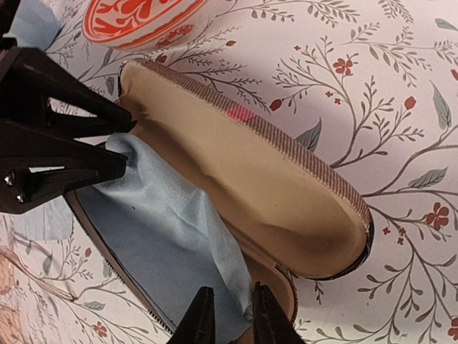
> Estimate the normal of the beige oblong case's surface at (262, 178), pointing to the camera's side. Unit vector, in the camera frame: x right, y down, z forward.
[-0.65, 0.46, -0.61]
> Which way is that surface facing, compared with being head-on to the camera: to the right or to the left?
To the left.
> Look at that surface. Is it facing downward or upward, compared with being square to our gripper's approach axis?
Downward.
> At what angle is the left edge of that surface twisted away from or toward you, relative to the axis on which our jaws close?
Away from me by 41 degrees.
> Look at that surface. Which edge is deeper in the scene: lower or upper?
The lower edge.
